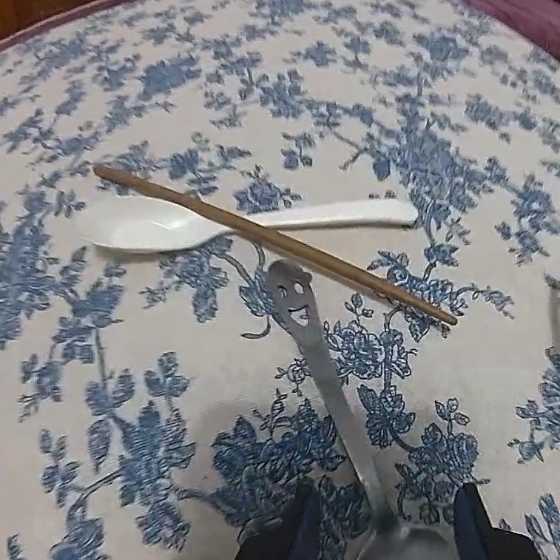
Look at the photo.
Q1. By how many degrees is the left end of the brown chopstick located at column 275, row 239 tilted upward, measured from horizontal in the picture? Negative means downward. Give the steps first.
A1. Ends: left column 93, row 167; right column 455, row 323
Result: 23

